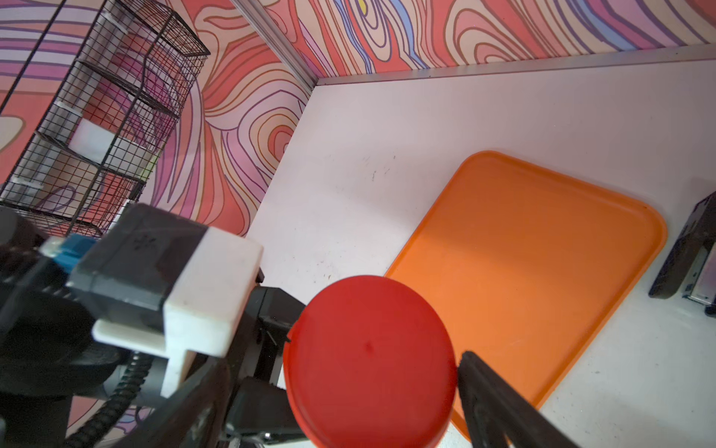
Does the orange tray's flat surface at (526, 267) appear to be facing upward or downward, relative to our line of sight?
up
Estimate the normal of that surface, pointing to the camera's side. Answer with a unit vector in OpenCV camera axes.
[-0.50, -0.33, -0.80]
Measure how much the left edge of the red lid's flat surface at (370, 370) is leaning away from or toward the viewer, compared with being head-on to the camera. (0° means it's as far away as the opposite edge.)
toward by 7°
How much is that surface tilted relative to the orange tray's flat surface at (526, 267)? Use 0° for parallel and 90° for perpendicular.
36°
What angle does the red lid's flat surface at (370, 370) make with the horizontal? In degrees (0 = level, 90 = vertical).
36°
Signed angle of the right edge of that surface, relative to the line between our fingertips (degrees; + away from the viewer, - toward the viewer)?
2
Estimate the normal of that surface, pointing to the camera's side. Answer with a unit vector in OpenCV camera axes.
[0.07, -0.58, -0.81]
